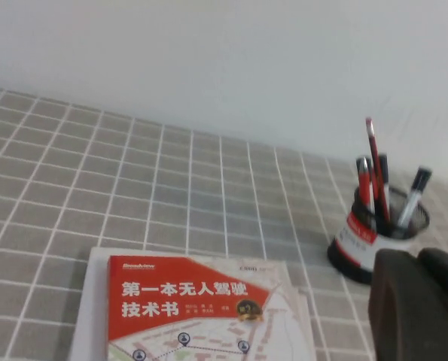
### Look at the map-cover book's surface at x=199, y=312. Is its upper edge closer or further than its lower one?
Further

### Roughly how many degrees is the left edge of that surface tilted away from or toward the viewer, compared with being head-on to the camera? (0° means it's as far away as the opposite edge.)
Toward the viewer by 13°

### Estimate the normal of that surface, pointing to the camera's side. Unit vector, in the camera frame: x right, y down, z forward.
x=0.21, y=-0.80, z=-0.56

